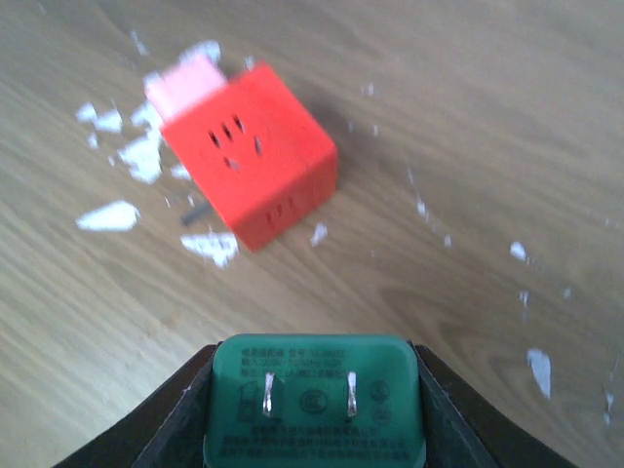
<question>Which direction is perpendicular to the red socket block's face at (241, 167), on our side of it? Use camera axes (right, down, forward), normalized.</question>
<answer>x=-0.02, y=-0.25, z=-0.97</answer>
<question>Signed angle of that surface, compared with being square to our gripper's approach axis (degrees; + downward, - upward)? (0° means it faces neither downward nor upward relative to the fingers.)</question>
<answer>-41</answer>
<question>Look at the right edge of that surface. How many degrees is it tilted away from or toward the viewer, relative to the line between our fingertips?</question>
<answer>0 degrees.</answer>
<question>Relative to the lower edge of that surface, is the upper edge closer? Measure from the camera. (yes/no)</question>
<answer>No.</answer>
